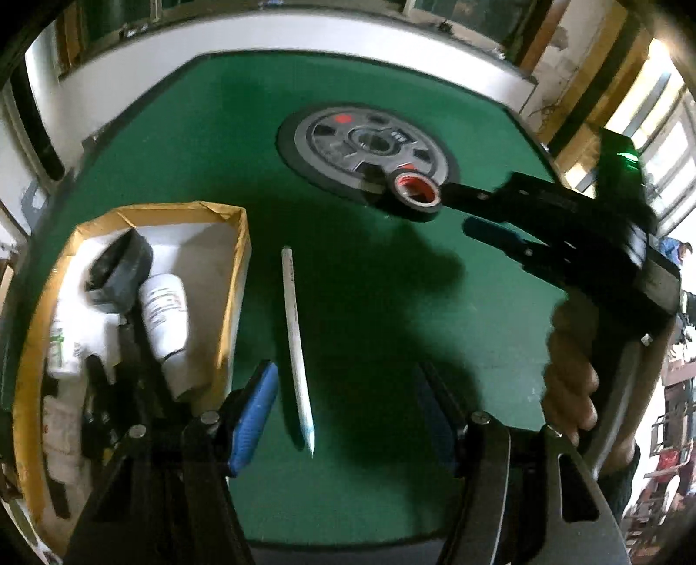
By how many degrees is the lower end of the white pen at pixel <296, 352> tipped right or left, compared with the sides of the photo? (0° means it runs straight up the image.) 7° right
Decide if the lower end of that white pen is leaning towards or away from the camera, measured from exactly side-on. towards
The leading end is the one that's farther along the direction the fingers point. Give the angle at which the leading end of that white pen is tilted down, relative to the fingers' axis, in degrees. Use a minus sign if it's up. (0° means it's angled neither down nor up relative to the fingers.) -52
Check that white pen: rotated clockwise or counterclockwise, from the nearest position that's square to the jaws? counterclockwise
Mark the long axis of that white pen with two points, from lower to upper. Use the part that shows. <312, 456> and <286, 246>
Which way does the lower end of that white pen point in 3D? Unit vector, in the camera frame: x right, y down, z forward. [0.17, 0.89, -0.42]
